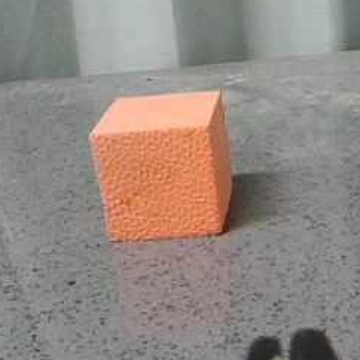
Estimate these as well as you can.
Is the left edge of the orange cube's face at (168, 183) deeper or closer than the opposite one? deeper
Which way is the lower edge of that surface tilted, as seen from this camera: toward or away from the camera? away from the camera
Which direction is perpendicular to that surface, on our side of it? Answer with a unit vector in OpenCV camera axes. (-0.15, 0.40, -0.91)
